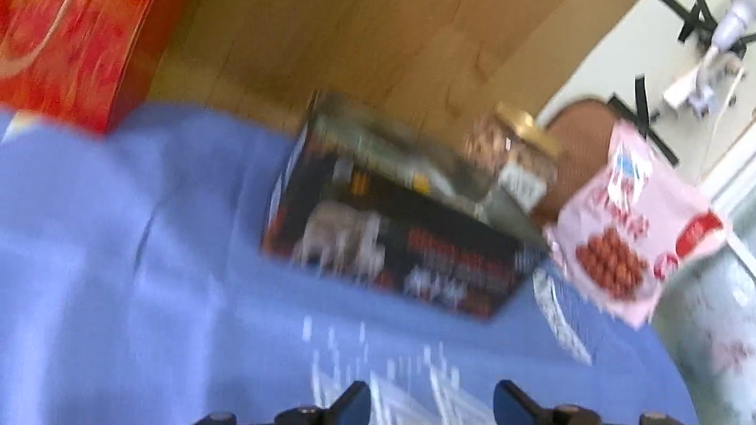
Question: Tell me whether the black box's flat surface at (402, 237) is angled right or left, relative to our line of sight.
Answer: Right

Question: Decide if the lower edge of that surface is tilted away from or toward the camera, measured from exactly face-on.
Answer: Away

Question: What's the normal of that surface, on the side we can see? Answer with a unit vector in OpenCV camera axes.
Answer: x=0.15, y=0.52, z=-0.84

